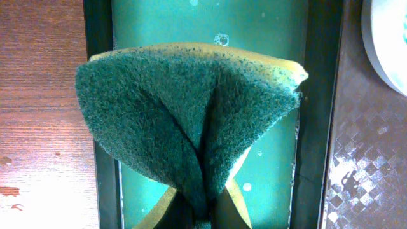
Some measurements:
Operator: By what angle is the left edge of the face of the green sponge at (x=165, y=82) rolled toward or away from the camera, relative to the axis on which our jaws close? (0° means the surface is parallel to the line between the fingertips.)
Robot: 1 deg away from the camera
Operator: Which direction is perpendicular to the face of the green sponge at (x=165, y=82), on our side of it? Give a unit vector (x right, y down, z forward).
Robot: x=-0.03, y=0.27, z=-0.96
